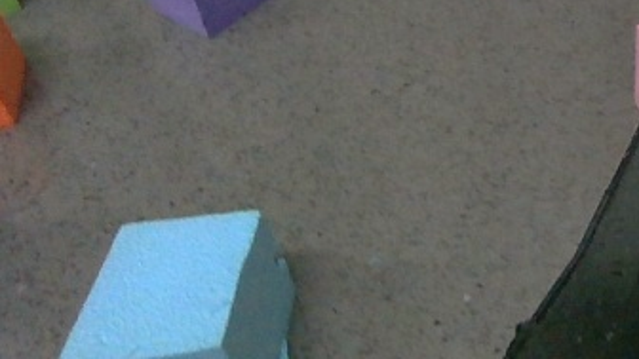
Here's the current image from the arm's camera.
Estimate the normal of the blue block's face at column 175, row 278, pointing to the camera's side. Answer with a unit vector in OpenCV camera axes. x=-0.22, y=-0.65, z=-0.73
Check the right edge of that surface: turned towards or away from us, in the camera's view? Towards.
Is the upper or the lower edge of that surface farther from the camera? Upper.
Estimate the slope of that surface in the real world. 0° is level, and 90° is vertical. 1°.
